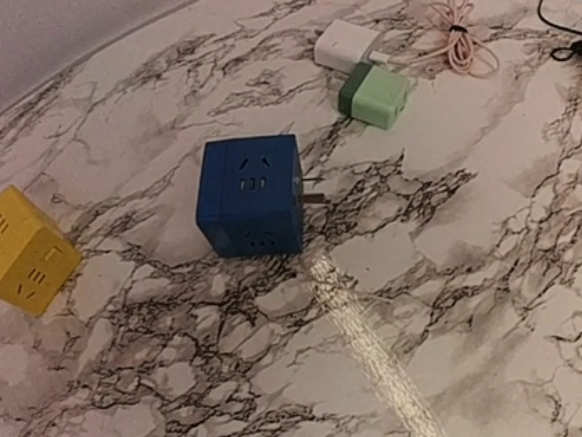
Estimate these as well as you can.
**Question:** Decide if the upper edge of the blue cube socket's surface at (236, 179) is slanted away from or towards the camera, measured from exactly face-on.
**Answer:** away from the camera

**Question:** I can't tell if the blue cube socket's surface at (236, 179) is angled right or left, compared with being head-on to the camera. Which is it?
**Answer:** left

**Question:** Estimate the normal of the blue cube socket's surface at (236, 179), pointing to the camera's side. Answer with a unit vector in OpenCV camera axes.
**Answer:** [-0.14, -0.43, -0.89]

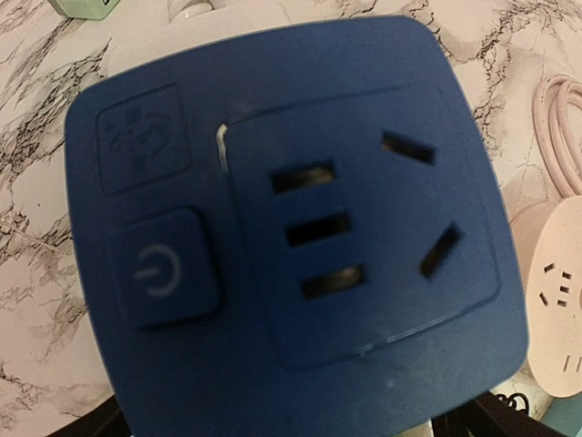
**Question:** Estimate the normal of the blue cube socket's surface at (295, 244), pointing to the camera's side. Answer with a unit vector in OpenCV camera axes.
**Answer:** [0.05, -0.13, -0.99]

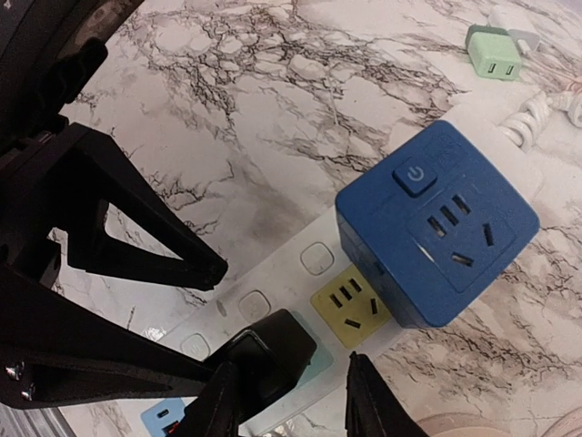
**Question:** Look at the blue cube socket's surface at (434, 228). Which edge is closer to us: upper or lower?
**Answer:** the lower edge

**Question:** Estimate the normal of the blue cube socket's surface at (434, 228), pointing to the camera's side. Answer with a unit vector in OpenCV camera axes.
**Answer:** [-0.20, -0.33, -0.92]

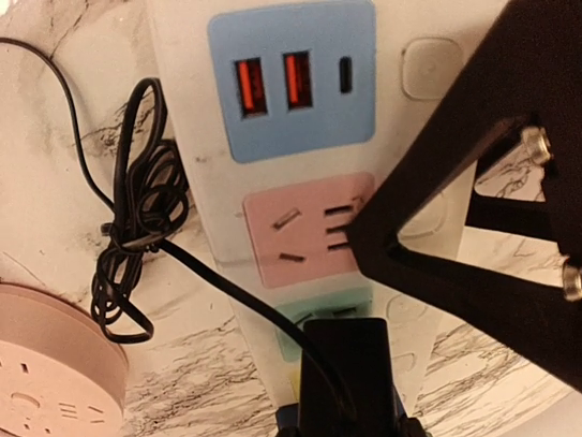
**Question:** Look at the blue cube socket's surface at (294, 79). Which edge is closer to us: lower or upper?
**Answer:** the upper edge

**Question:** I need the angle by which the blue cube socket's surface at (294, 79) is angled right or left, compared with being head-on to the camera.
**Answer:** 10° right

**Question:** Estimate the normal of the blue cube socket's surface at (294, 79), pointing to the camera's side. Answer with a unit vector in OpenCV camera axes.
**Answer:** [0.17, 0.60, -0.78]

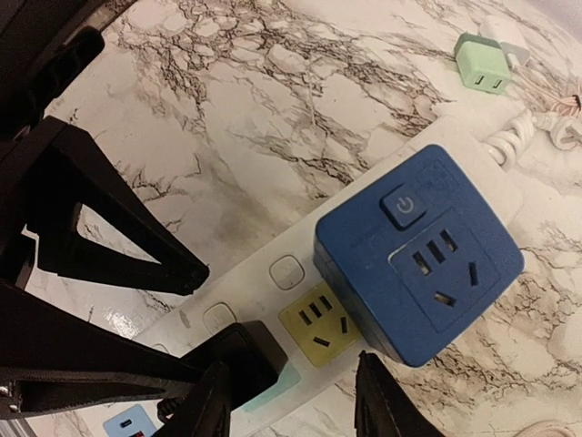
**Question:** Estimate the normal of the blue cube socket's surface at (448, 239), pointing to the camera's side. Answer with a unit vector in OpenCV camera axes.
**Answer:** [-0.06, -0.28, -0.96]

